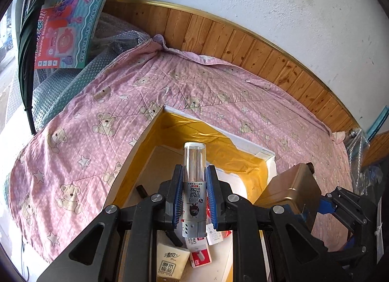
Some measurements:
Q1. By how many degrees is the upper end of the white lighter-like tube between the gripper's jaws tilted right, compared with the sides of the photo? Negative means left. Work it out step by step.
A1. Ends: upper (x=195, y=142); lower (x=194, y=237)
Result: 1

